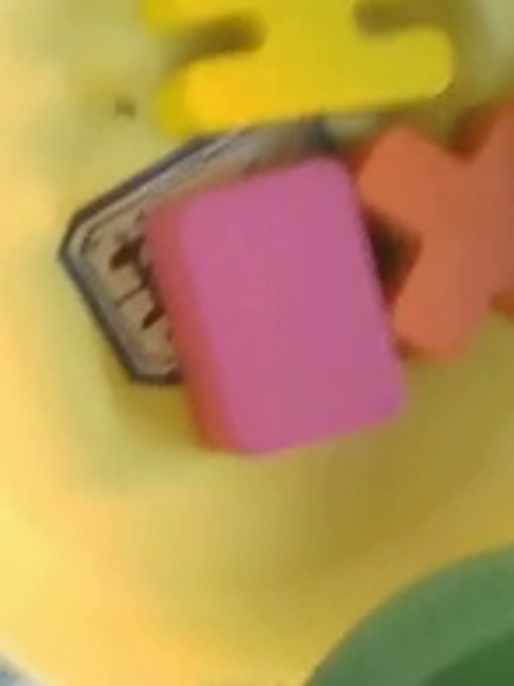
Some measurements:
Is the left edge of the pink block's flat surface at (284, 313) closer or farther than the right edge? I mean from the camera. closer
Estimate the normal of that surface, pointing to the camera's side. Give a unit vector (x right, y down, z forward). x=0.26, y=-0.04, z=-0.97
